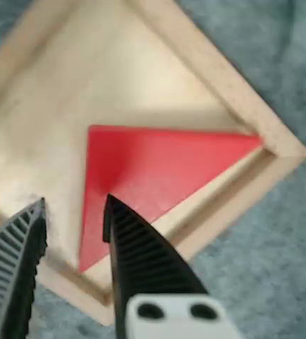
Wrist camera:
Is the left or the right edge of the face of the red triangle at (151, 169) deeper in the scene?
The right edge
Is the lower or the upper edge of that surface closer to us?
The upper edge
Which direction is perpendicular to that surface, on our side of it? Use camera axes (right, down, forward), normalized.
x=0.19, y=0.32, z=-0.93
